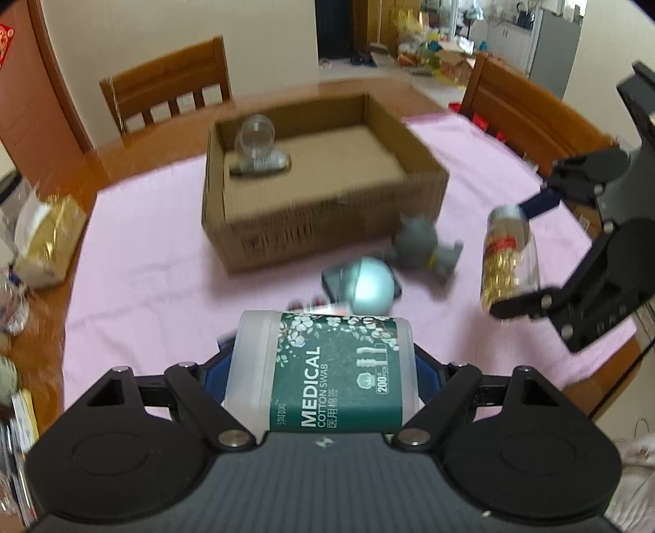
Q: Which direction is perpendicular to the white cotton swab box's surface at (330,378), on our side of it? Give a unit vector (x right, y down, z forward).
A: (0.04, -0.65, -0.76)
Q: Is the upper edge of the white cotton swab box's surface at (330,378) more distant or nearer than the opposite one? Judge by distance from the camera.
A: More distant
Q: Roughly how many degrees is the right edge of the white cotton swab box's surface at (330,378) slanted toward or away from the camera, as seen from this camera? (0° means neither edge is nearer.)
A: Away by 3 degrees
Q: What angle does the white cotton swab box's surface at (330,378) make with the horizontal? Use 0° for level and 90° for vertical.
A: 6 degrees
